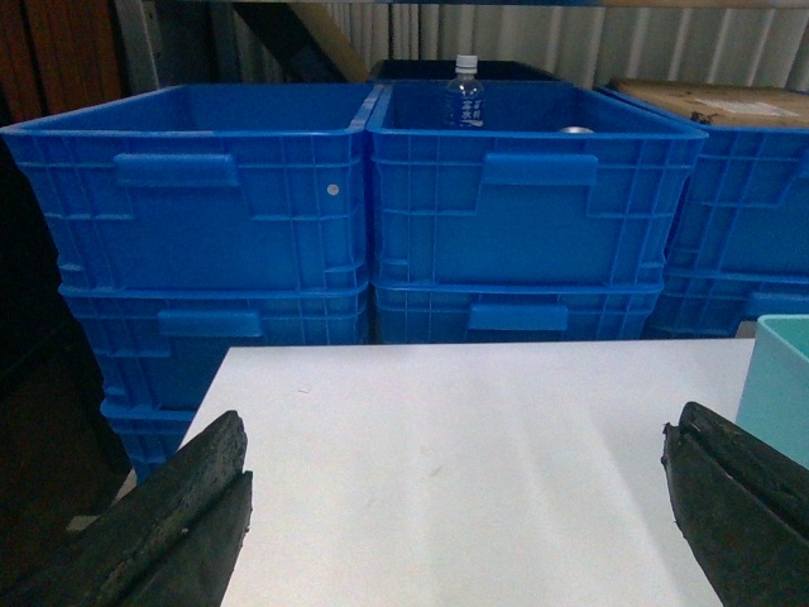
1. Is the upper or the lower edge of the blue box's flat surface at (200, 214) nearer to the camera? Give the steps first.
Normal (right, down, forward): (0.00, 0.51, -0.86)
Result: upper
